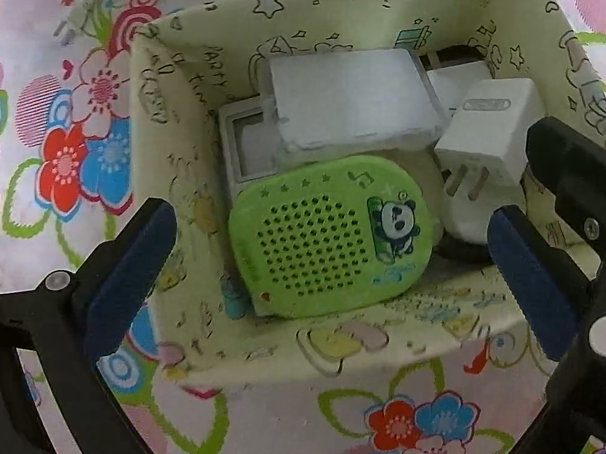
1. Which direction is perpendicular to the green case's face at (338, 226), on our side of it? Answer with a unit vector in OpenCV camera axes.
x=-0.12, y=0.26, z=-0.96
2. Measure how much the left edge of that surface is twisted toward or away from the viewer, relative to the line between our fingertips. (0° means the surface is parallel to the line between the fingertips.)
4° away
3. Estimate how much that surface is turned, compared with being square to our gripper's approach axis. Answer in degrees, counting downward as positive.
-20
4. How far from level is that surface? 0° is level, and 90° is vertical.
19°
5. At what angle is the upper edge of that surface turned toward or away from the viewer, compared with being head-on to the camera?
15° toward
